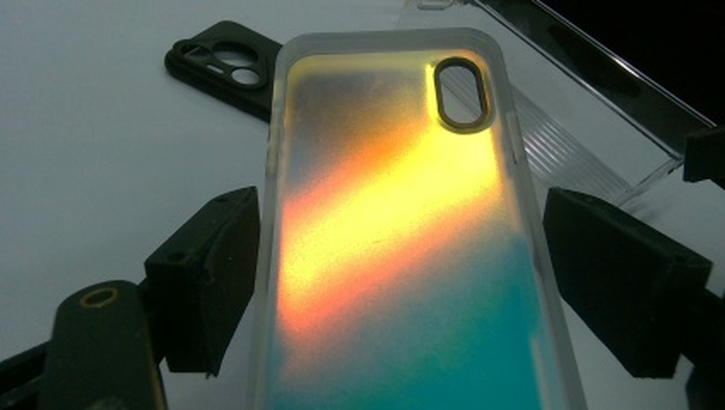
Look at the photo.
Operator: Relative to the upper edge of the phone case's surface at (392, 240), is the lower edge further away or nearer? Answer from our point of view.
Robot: Nearer.
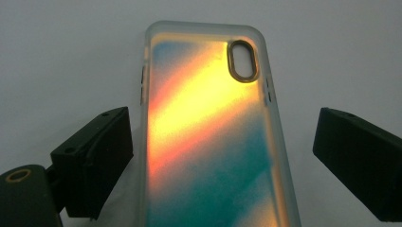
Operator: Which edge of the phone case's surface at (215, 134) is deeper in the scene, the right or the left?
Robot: Right.
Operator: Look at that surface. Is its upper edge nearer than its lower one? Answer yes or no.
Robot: No.
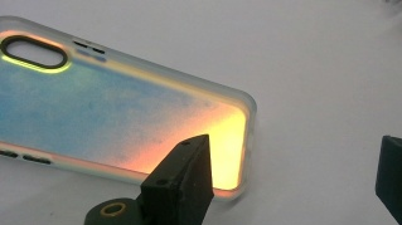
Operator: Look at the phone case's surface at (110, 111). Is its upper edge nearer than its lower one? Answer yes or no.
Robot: No.
